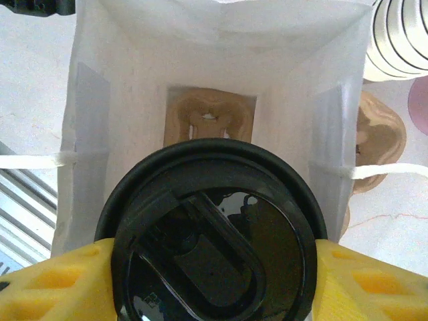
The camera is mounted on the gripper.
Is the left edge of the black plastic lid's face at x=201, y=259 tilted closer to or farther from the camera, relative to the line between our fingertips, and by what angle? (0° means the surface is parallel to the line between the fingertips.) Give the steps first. Normal (right, down, forward): (0.09, 0.01, -1.00)
Line between the fingertips: (1.00, 0.01, 0.00)
Result: closer to the camera by 5 deg
